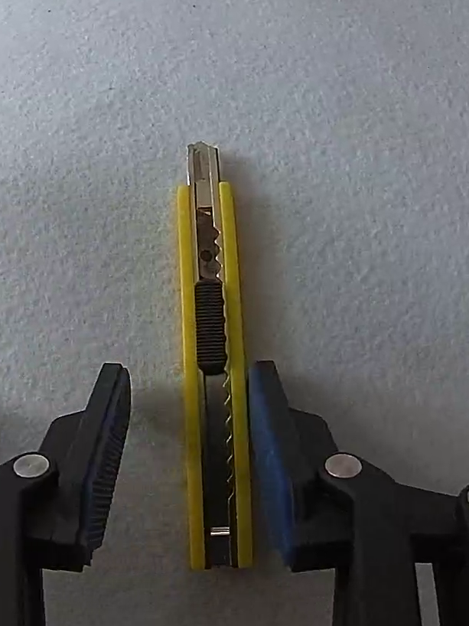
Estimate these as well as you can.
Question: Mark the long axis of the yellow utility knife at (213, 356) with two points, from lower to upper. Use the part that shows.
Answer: (221, 568) and (202, 143)

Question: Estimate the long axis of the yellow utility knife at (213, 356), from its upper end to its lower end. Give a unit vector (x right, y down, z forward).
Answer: [0.06, 0.98, -0.16]

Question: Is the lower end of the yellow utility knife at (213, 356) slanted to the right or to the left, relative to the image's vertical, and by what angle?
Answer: to the right by 3 degrees

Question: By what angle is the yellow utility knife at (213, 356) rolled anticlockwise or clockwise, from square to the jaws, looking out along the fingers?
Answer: anticlockwise by 3 degrees

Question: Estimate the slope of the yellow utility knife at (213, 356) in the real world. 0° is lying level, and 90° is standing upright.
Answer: 2 degrees

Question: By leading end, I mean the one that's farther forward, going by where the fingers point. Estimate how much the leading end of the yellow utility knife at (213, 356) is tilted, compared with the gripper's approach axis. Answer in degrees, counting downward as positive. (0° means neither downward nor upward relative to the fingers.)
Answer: -59

